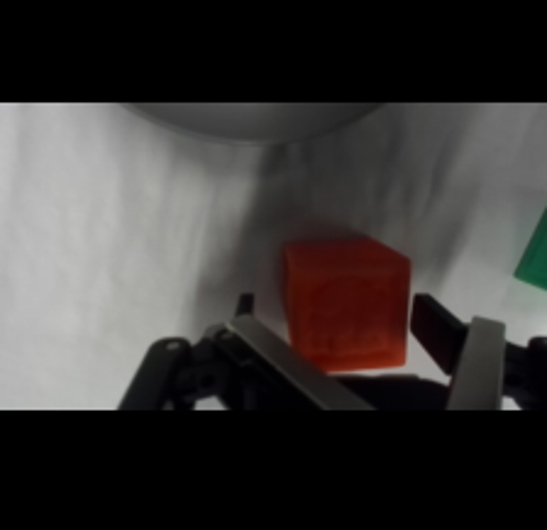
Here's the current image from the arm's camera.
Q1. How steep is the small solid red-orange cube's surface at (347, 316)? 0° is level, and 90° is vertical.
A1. 1 degree

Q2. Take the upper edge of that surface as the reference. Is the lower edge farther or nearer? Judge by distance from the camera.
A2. farther

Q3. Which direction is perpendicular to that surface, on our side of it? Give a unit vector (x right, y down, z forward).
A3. x=0.01, y=0.27, z=-0.96

